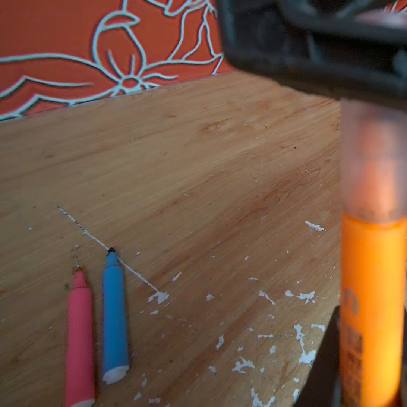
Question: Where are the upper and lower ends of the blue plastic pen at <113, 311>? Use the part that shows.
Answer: <111, 247> and <116, 381>

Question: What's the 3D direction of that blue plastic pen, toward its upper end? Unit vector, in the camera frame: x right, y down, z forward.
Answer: (-0.21, -0.71, 0.67)

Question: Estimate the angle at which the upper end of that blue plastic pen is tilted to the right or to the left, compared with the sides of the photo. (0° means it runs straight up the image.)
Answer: left by 2 degrees

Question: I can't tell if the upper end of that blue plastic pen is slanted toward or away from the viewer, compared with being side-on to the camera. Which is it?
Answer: away

